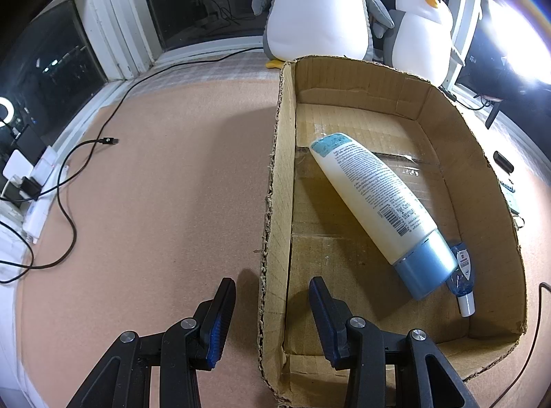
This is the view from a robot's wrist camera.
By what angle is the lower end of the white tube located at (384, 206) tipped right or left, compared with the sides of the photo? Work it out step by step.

Ends: lower (437, 286); upper (319, 135)
Result: 38 degrees right

